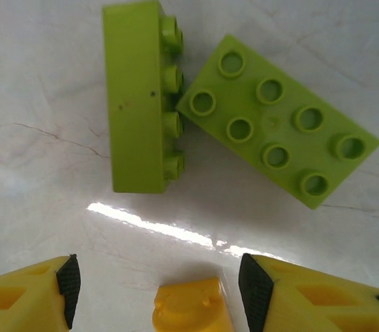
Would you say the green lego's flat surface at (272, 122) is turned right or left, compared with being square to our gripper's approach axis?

Left

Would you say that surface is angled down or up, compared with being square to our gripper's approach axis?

Up

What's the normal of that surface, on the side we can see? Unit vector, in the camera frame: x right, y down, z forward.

x=-0.10, y=0.19, z=-0.98

